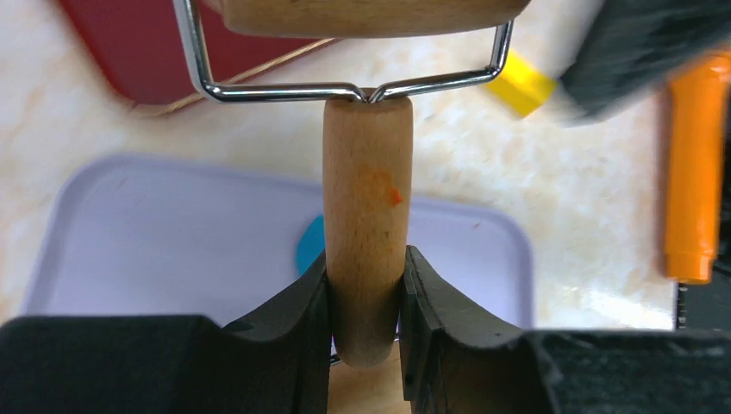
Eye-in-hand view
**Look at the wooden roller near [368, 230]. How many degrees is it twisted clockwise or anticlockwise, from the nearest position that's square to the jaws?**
1 deg clockwise

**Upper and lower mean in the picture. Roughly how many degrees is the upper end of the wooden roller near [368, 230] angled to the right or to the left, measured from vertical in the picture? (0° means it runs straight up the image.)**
1 deg right

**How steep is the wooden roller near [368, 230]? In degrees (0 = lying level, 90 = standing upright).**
38 deg

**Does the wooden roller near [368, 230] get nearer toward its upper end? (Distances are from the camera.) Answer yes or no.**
Yes

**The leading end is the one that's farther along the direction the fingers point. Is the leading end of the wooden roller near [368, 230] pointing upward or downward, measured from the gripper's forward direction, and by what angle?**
65 deg up

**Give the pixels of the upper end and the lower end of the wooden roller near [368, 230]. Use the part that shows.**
[369, 98] and [367, 367]

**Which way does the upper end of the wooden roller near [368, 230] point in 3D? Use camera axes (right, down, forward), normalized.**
x=0.00, y=-0.91, z=-0.42

